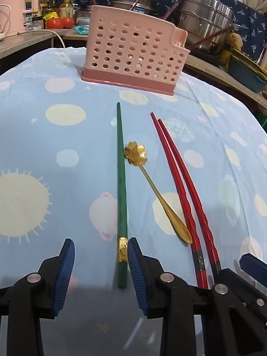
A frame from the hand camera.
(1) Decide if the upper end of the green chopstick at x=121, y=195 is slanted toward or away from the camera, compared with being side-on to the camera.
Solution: Away.
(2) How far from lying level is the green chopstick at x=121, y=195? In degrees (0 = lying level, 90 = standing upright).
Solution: 0 degrees.
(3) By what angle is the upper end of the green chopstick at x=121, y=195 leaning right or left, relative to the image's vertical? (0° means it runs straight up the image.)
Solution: 1 degree left.
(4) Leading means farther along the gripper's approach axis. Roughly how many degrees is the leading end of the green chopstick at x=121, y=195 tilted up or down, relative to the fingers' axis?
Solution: 43 degrees up.
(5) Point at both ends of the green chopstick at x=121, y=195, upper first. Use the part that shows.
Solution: x=118, y=102 and x=121, y=288
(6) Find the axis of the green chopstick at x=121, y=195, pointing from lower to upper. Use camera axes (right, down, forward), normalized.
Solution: x=-0.06, y=-0.80, z=0.60
